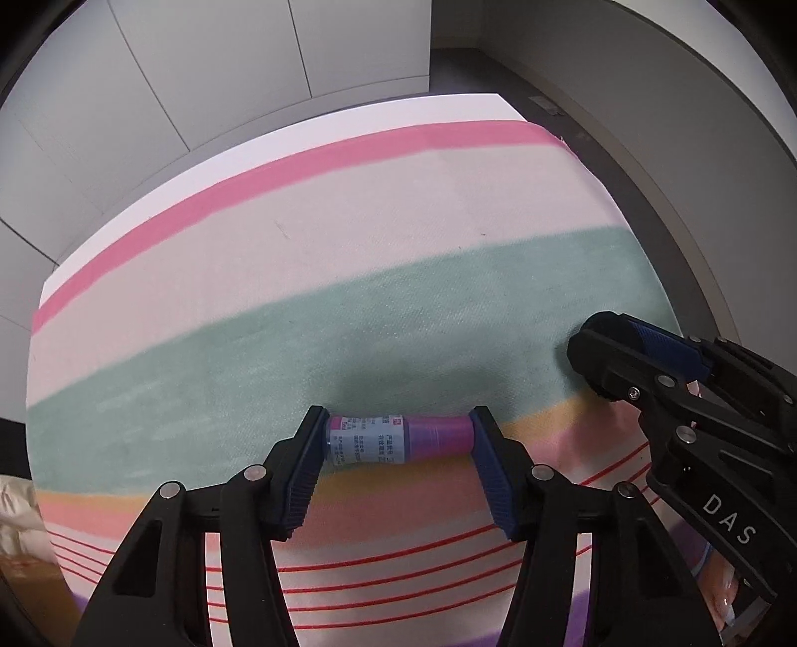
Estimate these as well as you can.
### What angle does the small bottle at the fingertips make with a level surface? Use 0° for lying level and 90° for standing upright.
5°

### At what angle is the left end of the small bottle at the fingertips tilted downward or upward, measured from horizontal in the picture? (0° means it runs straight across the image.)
2° down

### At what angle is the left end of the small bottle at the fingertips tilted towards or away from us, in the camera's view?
4° towards

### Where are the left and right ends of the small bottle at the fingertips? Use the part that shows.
[326, 441] and [474, 434]

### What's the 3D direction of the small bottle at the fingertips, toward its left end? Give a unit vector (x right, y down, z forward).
(-1.00, 0.02, -0.08)

